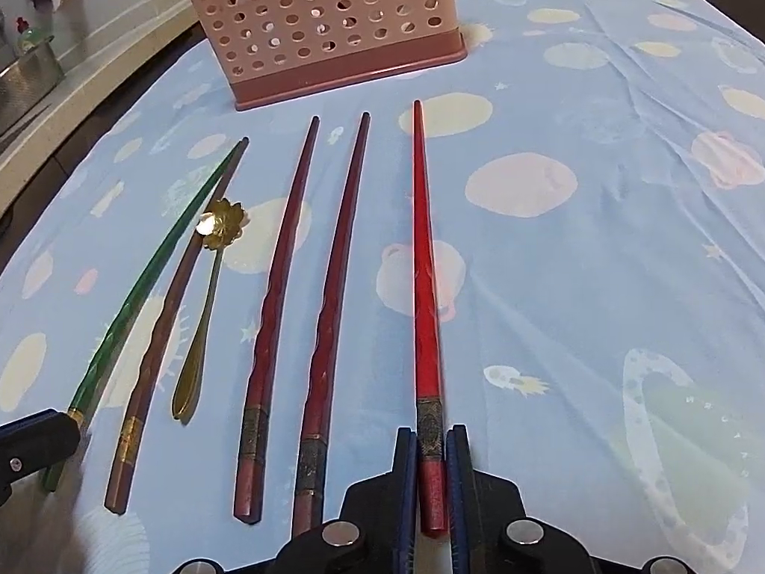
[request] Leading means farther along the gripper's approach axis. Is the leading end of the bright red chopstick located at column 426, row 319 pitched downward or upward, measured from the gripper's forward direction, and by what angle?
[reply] up by 38 degrees
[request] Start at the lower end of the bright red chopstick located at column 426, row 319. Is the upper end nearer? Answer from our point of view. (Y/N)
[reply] N
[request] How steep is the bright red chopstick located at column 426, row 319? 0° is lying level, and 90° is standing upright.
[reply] 2 degrees
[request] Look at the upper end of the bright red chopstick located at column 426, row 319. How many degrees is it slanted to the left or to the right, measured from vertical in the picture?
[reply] left by 3 degrees
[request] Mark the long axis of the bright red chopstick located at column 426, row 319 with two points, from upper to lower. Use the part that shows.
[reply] column 417, row 100 and column 436, row 539
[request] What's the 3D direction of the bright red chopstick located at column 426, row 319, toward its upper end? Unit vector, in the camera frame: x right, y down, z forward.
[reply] (0.03, -0.73, 0.68)
